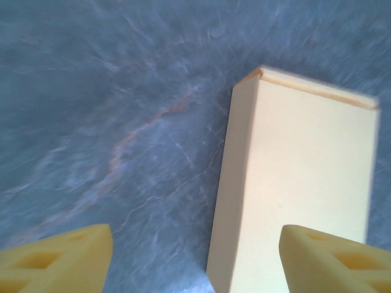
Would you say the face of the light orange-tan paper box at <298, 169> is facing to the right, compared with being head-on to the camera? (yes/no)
Yes.
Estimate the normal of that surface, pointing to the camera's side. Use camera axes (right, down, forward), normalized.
x=0.26, y=-0.03, z=-0.97
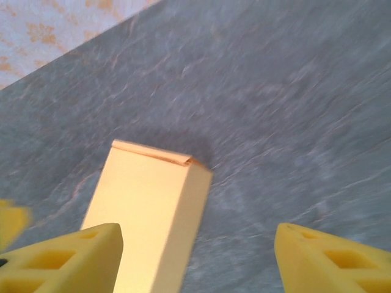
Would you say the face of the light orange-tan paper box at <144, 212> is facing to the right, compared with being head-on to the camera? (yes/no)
No.
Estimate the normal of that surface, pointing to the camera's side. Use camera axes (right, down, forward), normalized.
x=-0.44, y=-0.30, z=-0.85
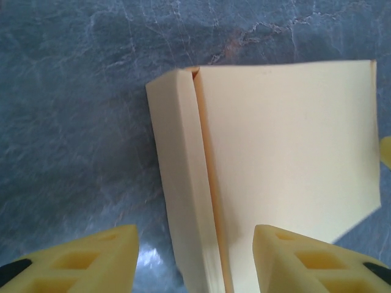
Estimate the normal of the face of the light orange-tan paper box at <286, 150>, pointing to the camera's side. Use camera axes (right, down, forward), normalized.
x=0.53, y=0.03, z=-0.85
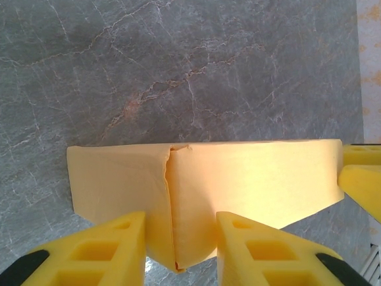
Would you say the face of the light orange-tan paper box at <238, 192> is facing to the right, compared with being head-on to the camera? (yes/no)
Yes.
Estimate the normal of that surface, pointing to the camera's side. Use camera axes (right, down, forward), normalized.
x=0.67, y=-0.01, z=-0.74
